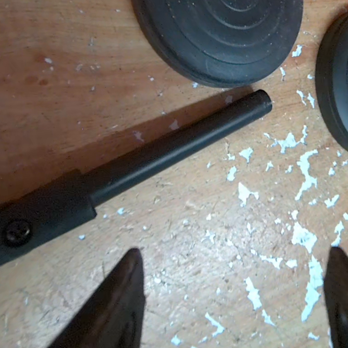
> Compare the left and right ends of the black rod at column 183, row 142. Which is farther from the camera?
the right end
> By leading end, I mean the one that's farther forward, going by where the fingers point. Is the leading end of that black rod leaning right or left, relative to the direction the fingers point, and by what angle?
right by 55°
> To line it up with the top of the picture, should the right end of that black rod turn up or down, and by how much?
turn it down by 27°
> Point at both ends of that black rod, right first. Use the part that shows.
column 270, row 98 and column 85, row 192
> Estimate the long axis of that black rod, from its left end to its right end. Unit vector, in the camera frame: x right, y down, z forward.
(0.88, -0.43, 0.21)
